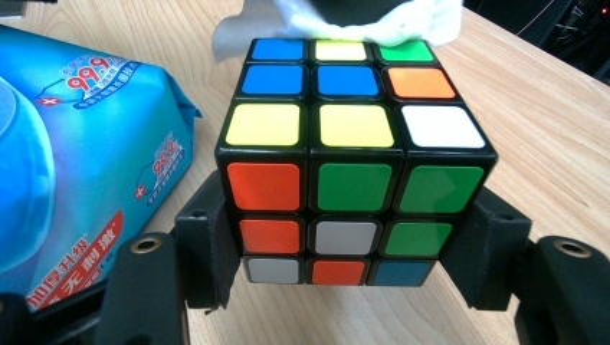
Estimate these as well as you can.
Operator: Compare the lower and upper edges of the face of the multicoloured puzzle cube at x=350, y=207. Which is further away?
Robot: the lower edge
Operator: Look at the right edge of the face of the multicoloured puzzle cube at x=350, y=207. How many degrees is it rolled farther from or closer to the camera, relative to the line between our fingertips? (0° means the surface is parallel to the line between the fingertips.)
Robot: closer to the camera by 1 degree
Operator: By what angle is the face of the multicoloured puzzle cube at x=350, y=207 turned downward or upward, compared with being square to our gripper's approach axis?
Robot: downward by 23 degrees
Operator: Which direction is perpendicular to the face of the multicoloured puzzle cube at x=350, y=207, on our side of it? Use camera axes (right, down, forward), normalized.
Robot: (-0.02, 0.66, -0.75)
